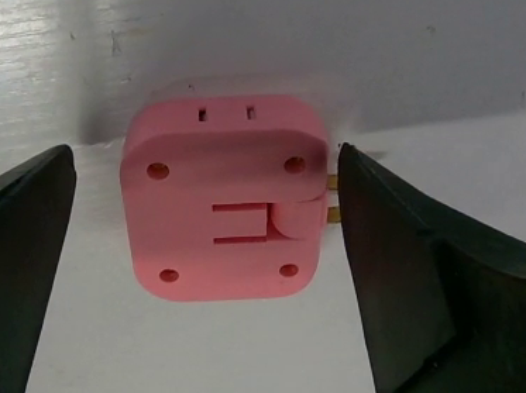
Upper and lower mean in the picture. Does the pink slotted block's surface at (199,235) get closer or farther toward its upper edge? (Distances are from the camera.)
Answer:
closer
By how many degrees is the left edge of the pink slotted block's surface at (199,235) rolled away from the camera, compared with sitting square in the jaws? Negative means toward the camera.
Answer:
-3
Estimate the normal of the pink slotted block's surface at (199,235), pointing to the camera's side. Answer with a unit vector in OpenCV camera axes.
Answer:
(0.10, 0.65, -0.76)
